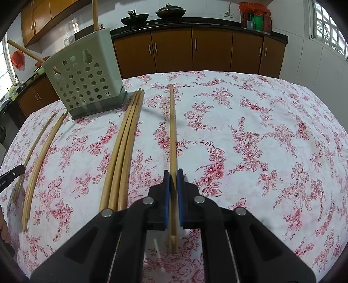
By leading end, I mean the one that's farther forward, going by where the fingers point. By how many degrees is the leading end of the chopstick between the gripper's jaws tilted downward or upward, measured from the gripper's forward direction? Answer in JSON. {"direction": "up", "degrees": 34}
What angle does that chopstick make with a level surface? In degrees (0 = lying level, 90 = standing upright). 1°
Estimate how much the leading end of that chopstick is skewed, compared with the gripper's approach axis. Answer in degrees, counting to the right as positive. -1
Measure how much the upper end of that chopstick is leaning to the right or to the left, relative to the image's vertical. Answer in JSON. {"direction": "left", "degrees": 1}
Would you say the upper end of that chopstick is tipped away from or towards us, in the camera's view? Away
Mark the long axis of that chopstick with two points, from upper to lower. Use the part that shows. (172,83) and (174,253)
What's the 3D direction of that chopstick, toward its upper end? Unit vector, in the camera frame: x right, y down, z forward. [-0.01, -0.75, 0.66]
